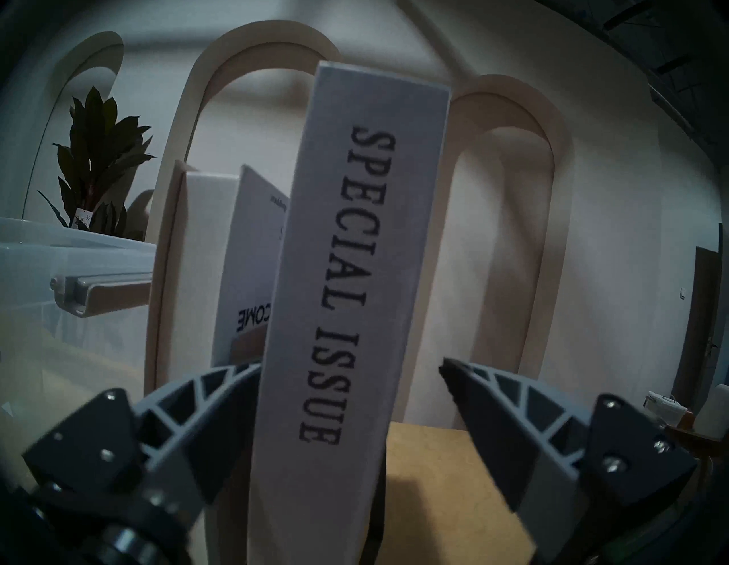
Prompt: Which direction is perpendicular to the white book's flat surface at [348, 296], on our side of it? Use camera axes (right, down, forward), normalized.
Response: (0.04, 0.07, -1.00)

